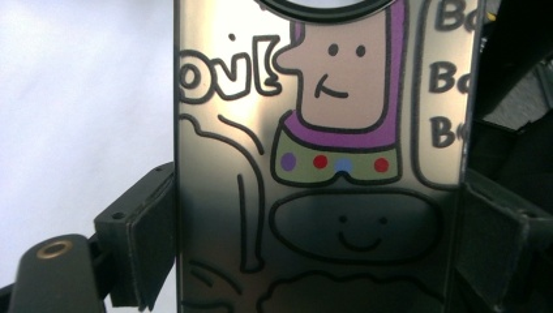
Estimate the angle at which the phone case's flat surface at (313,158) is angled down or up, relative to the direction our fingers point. 11° up
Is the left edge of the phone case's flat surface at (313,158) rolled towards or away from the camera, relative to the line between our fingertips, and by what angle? 4° away
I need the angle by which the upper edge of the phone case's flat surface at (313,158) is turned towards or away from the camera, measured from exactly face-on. 7° towards
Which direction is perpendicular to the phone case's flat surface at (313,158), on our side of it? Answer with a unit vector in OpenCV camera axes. x=-0.07, y=0.12, z=-0.99
